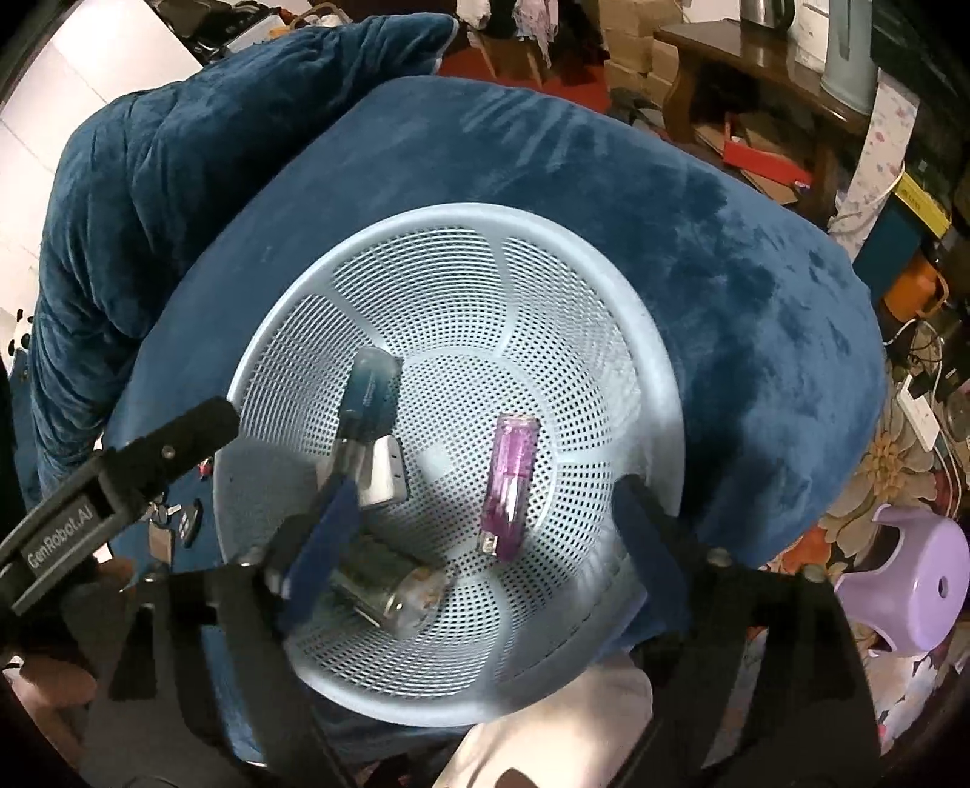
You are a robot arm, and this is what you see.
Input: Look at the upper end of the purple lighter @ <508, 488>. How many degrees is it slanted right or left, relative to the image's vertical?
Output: right by 8°
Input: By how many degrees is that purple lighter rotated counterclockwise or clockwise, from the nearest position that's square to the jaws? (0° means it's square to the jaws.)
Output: clockwise by 9°
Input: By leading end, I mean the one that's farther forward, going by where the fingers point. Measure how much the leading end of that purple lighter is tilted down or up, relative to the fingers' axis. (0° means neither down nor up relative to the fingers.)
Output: up by 59°
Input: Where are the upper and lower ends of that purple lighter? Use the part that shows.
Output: <518, 415> and <498, 561>
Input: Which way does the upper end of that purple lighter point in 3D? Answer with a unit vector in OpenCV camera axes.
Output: [0.14, -0.95, 0.27]
